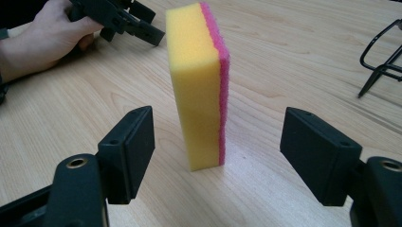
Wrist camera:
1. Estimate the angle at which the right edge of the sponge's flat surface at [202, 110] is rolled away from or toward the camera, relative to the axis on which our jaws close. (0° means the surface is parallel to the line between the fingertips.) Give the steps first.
Normal (right, down, forward): x=0.15, y=0.74, z=-0.65
Line between the fingertips: x=1.00, y=0.01, z=0.01
Result: 9° away
